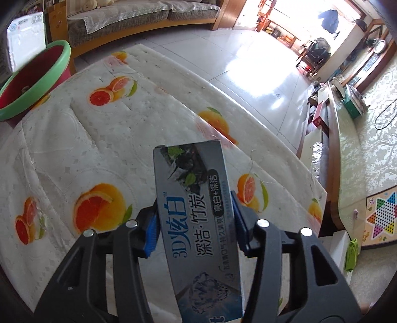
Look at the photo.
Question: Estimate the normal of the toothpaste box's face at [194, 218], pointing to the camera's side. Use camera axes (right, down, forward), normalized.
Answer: x=0.00, y=-0.37, z=-0.93

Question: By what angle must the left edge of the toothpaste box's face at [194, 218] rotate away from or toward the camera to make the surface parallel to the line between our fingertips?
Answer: 0°

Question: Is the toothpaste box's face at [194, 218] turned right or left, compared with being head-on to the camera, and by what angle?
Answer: 1° left

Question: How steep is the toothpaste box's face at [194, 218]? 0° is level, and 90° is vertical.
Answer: 16°

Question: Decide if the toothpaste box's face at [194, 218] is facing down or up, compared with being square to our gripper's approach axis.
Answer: up

